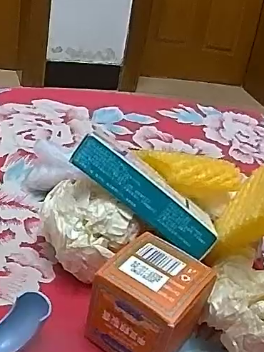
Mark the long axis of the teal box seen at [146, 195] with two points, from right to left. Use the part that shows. [211, 248] and [79, 143]
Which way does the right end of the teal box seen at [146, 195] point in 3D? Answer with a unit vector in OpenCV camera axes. [0.79, 0.61, 0.09]
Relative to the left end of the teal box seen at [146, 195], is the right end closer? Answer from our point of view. No.
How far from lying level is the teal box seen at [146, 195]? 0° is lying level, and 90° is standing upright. 22°.
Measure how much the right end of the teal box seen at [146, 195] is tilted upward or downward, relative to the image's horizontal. 38° down.
